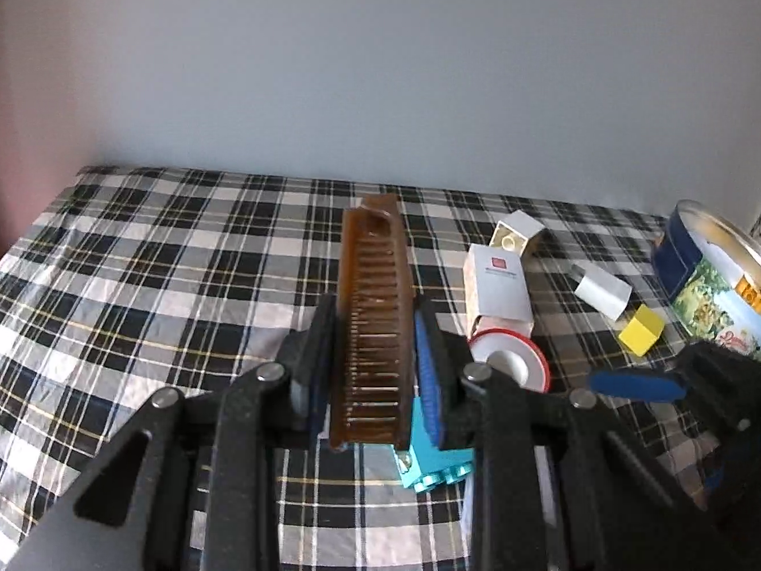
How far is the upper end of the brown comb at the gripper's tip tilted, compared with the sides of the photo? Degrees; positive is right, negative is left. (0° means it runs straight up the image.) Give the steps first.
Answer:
Ends: upper (375, 194); lower (374, 449)
Result: 0
